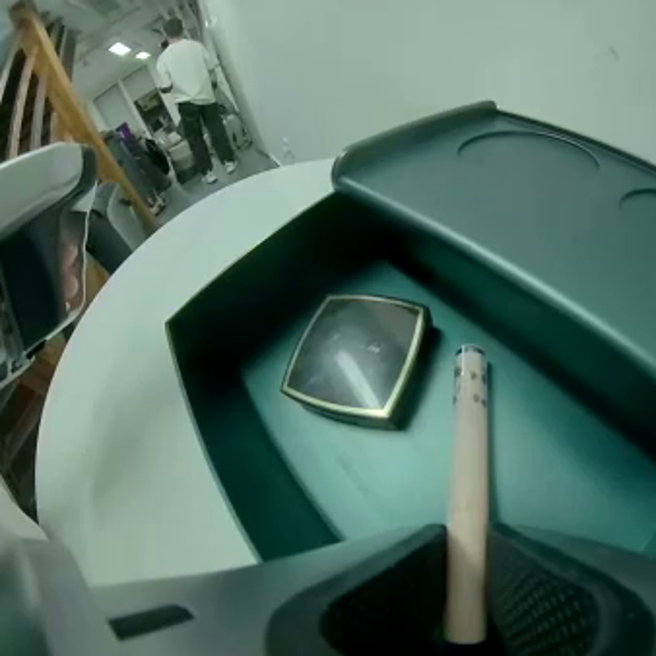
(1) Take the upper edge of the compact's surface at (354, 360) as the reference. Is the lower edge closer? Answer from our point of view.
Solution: yes
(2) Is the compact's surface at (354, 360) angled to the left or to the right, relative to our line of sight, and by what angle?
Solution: to the left by 25°
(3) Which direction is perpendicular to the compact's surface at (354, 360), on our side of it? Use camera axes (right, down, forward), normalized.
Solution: x=-0.42, y=-0.55, z=-0.72
